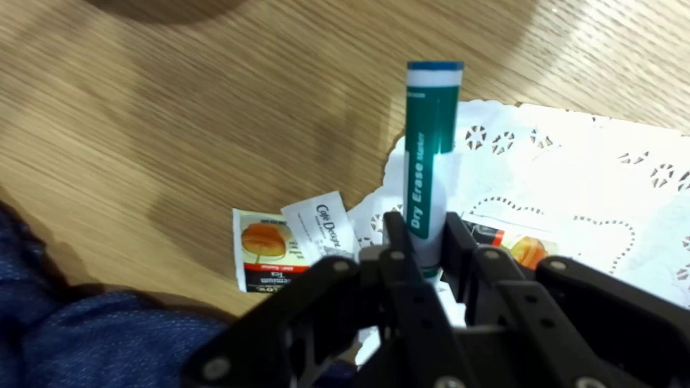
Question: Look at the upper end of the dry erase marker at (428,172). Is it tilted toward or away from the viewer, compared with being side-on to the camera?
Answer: toward the viewer

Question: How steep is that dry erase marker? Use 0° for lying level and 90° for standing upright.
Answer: 1°

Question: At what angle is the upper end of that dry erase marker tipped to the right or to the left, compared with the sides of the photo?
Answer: to the right by 3°

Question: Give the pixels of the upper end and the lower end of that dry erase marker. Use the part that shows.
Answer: (435,61) and (422,280)

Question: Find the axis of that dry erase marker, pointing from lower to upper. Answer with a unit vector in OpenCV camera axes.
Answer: [-0.04, -0.90, -0.43]

